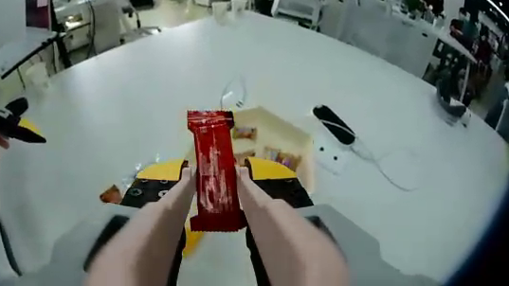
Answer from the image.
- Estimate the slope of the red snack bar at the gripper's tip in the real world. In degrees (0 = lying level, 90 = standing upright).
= 0 degrees.
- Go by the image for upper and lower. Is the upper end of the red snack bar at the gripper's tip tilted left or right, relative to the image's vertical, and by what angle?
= Left by 4 degrees.
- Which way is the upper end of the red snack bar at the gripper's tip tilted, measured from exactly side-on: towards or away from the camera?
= Away.
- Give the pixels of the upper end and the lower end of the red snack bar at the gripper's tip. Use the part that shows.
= x=212, y=109 and x=220, y=232
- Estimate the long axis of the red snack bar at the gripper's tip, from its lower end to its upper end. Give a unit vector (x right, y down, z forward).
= (-0.19, -0.80, 0.57)
